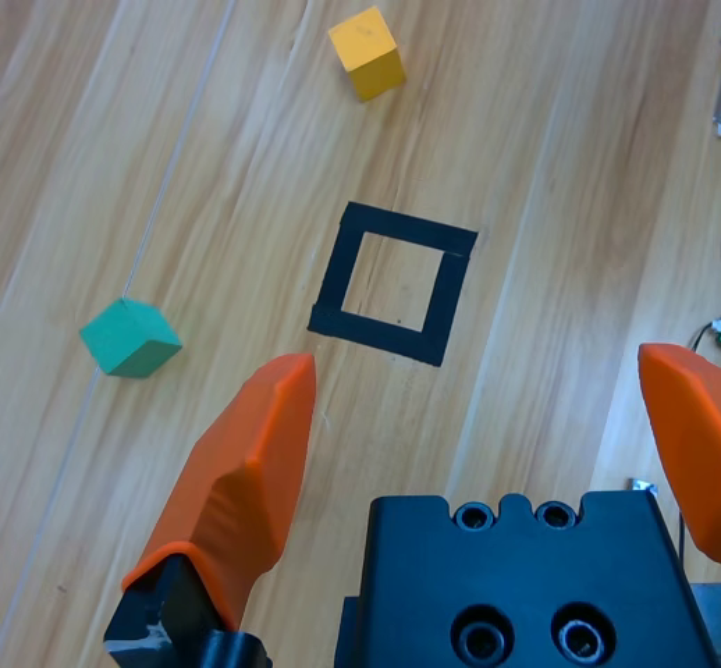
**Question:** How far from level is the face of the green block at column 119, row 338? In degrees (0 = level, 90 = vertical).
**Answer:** 1°

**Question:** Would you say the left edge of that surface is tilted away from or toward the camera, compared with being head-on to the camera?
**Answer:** away from the camera

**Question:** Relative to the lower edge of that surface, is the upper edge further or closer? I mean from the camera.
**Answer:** further

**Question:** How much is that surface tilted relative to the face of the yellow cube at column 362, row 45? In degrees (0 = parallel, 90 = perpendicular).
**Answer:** 1°

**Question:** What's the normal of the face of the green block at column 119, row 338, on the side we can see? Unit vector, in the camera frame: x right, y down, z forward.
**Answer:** (-0.27, -0.14, -0.95)

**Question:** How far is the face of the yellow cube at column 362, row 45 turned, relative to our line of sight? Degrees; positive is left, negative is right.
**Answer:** 19

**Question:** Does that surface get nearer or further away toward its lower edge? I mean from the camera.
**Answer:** nearer

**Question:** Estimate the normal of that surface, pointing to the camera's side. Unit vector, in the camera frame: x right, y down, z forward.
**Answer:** (-0.29, -0.14, -0.95)

